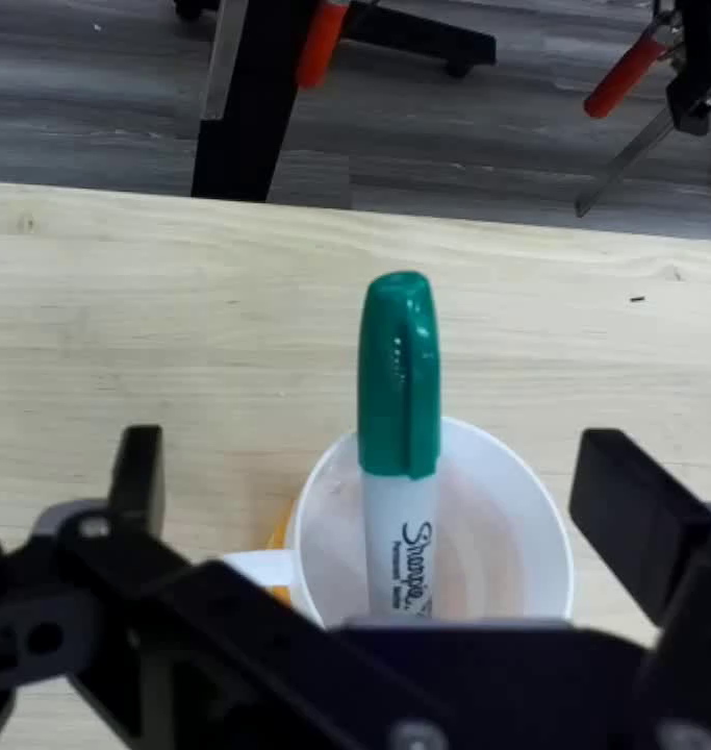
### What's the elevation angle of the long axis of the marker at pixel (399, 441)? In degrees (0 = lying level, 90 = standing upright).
45 deg

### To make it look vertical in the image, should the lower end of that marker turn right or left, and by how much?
Turn it left by 1 deg

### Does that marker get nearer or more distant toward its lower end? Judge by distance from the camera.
More distant

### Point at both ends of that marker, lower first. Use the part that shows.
(401, 616) and (398, 272)

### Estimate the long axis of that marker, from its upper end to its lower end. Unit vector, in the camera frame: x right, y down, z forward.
x=0.03, y=0.91, z=0.41

